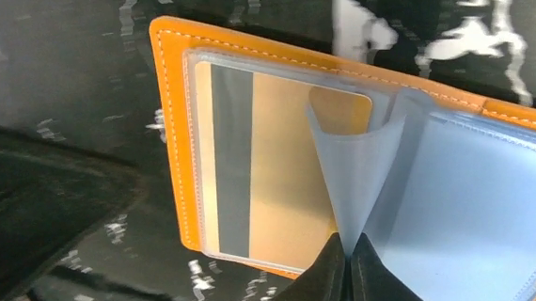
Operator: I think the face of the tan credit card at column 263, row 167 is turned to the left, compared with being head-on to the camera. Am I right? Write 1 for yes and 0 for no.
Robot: 1
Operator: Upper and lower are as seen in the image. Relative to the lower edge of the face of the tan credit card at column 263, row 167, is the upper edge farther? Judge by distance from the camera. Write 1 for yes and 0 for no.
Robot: 0
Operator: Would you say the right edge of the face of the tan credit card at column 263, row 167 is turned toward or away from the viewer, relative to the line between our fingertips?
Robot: Toward
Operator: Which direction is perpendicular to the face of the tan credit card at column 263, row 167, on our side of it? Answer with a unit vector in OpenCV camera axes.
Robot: [-0.36, 0.52, -0.77]
